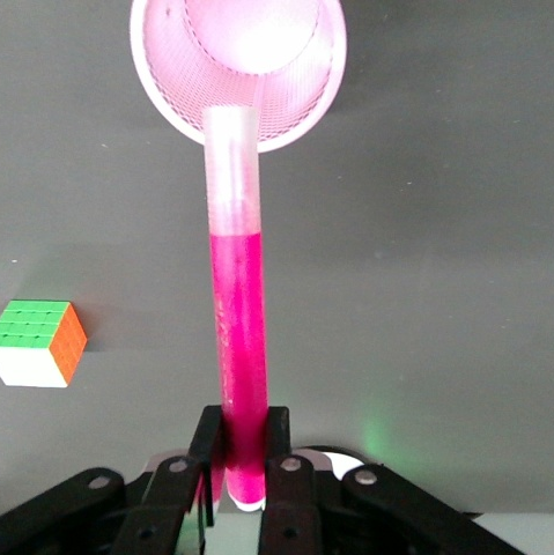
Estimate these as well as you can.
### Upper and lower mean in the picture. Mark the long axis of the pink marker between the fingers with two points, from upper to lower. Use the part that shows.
226,106 and 251,510

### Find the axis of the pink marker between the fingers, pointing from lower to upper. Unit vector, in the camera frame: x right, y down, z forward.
(-0.04, -0.97, -0.24)

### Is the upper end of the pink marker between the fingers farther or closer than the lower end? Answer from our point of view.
closer

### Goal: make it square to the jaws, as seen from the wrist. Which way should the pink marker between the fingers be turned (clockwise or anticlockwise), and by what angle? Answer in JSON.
{"turn": "clockwise", "degrees": 1}

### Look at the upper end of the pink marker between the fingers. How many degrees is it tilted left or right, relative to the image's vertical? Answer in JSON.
{"direction": "left", "degrees": 4}

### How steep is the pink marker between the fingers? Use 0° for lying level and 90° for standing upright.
28°

